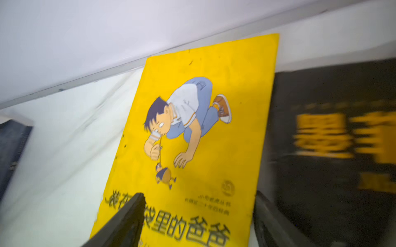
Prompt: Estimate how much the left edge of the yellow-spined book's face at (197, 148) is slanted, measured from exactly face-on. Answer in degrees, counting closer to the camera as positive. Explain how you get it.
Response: Normal (right, down, forward): (-0.42, -0.24, -0.88)
Result: -25

